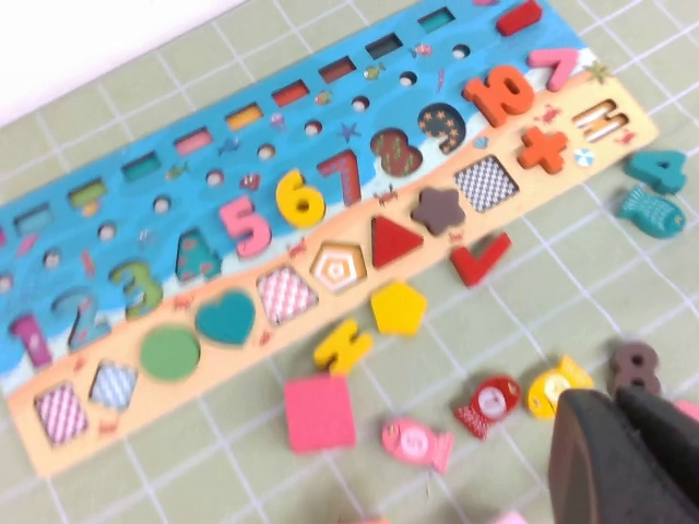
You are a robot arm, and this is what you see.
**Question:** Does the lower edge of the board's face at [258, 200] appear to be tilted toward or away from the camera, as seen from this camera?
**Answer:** Toward the camera.

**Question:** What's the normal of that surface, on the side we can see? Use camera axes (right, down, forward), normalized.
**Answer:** (-0.03, -0.38, -0.93)

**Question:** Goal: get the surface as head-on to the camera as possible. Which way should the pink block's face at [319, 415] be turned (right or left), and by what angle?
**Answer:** Turn it 4 degrees right.

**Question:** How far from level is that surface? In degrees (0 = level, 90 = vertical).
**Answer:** 0 degrees.

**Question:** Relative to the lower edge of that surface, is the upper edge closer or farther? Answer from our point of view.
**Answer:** Farther.

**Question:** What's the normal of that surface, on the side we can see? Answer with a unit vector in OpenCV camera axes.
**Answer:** (-0.03, -0.37, -0.93)

